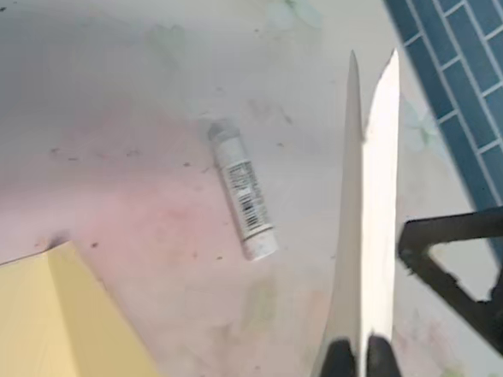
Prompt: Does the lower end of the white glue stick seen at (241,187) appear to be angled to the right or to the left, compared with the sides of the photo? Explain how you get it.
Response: Ends: lower (265,257); upper (219,120)
Result: Right

